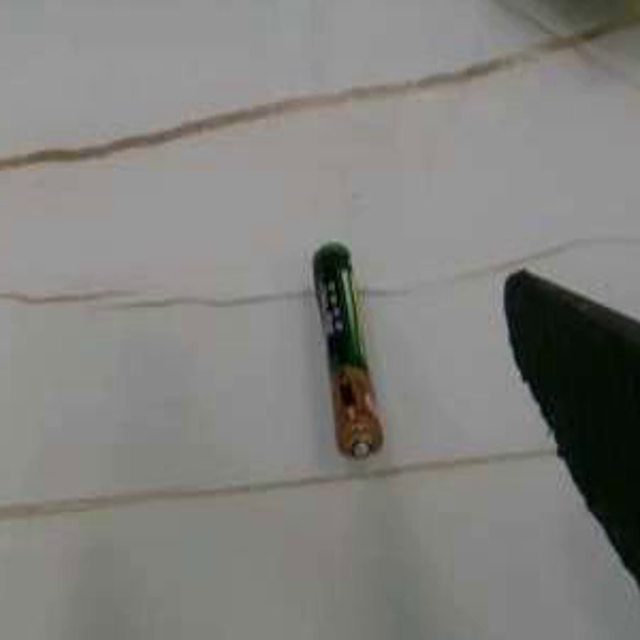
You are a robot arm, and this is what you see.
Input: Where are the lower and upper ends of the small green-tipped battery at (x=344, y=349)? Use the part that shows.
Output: (x=362, y=458) and (x=327, y=244)
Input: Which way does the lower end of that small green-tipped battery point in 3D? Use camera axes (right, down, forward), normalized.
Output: (0.14, 0.77, -0.62)
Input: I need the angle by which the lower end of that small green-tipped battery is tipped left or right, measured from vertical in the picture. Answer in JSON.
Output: {"direction": "right", "degrees": 9}
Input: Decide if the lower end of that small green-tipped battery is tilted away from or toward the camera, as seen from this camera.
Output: toward
